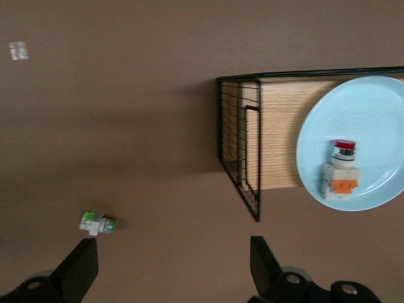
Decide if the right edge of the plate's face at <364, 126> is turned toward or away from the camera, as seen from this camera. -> away
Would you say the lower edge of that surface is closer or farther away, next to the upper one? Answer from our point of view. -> farther away
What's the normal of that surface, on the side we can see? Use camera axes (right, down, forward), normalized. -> (0.16, 0.29, -0.94)
